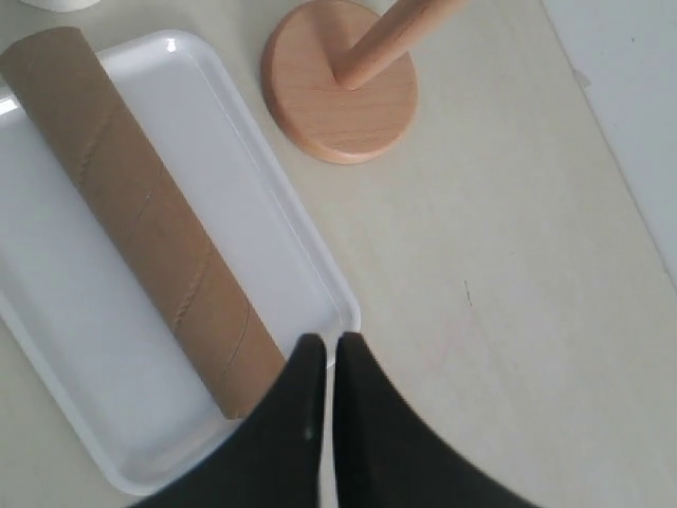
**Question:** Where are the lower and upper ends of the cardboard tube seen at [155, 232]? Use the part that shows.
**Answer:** [263, 401] and [29, 37]

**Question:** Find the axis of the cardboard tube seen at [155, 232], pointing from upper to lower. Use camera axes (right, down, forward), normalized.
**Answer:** (0.50, 0.85, 0.18)

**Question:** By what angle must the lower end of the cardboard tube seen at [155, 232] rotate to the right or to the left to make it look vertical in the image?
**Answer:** turn it to the left by 33°

